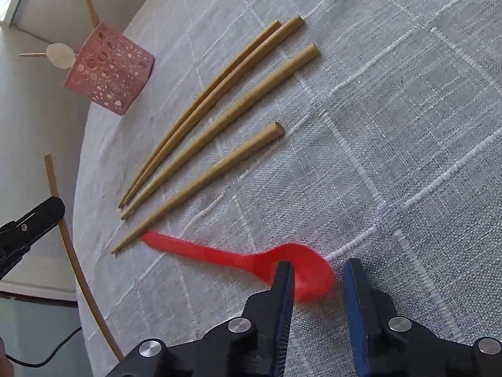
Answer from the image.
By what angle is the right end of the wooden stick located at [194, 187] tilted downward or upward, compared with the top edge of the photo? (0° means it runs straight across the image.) Up by 37 degrees.
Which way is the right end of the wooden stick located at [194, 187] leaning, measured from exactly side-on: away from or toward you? Toward.
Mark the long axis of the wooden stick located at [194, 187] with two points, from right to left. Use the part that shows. [281, 125] and [112, 253]
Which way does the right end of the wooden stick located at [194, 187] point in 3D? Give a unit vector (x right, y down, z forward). x=0.70, y=-0.42, z=-0.57
